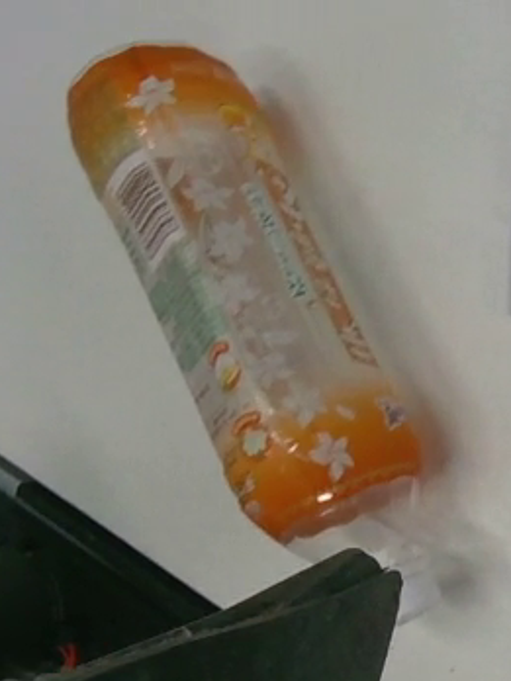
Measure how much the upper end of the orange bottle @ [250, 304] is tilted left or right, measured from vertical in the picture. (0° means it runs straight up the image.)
left by 24°
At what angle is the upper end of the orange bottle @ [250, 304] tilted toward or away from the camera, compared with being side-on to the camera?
away by 28°
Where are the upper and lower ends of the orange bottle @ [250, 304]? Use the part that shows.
[135, 46] and [348, 521]
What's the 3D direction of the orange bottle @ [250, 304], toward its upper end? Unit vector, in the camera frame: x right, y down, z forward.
[-0.33, -0.85, 0.40]
